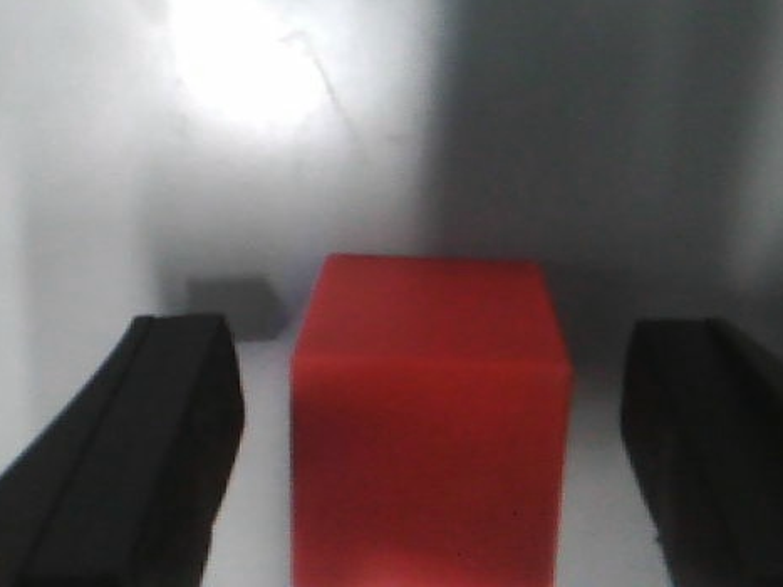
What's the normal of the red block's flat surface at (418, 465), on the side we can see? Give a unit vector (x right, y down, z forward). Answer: (-0.05, 0.33, -0.94)
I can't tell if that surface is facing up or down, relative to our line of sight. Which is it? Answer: down
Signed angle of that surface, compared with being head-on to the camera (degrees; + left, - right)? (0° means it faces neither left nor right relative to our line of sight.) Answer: 1
